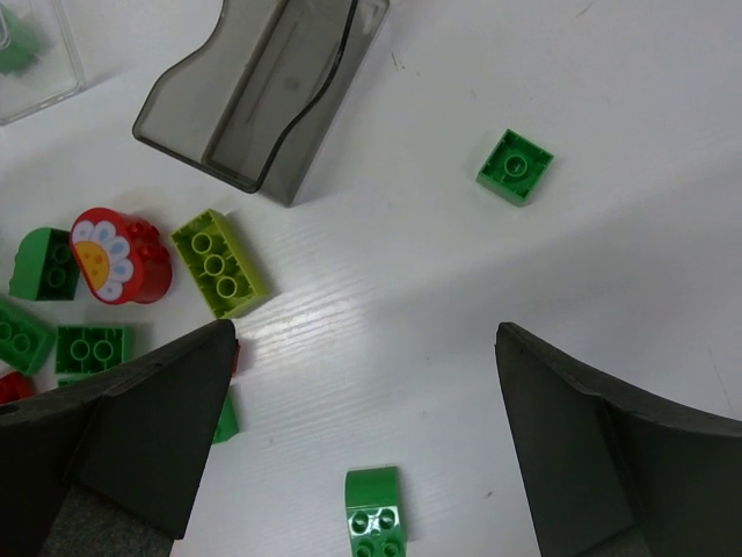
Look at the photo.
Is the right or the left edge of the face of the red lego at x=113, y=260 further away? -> left
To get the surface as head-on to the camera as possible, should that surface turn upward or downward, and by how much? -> turn it down by 5 deg
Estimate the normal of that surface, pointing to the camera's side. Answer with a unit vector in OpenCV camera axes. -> x=-0.09, y=-0.04, z=-1.00
